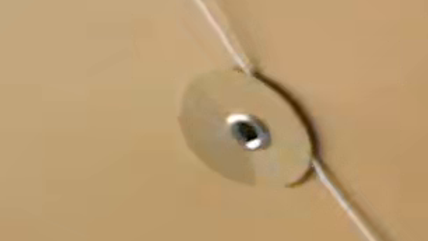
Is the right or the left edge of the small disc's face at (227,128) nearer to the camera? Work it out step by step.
Normal (right, down, forward): (-0.53, 0.52, -0.67)
Result: Right.

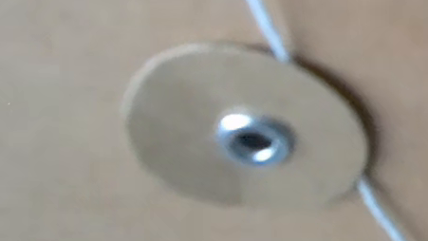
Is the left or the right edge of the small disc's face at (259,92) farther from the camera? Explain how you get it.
Normal (right, down, forward): (-0.40, 0.67, -0.63)
Result: Left.

